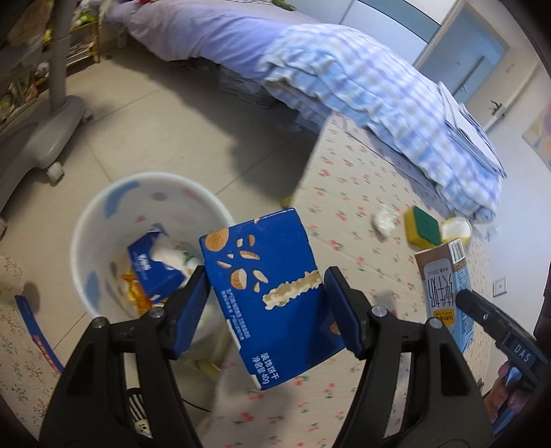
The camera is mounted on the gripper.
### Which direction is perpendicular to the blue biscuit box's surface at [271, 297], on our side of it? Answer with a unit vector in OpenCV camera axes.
(0.21, -0.35, -0.91)

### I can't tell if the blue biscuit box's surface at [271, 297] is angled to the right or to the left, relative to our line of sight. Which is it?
Right

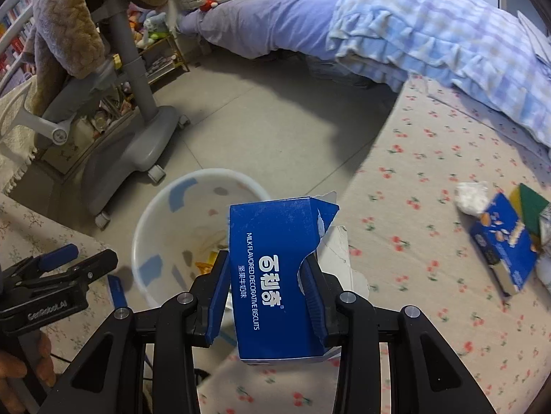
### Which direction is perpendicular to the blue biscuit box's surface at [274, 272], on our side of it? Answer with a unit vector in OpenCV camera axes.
(-0.09, -0.40, -0.91)

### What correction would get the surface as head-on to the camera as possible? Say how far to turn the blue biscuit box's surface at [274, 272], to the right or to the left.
Turn it right by 5 deg

